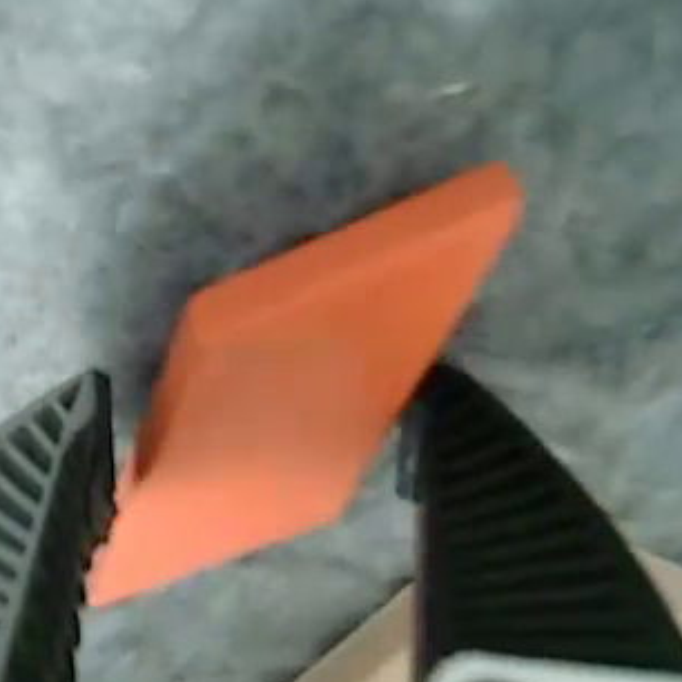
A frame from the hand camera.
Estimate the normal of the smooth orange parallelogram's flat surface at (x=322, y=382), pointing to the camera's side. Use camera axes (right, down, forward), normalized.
[0.27, 0.72, -0.64]
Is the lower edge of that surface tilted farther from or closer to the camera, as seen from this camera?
Farther.
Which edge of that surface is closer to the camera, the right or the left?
Left.
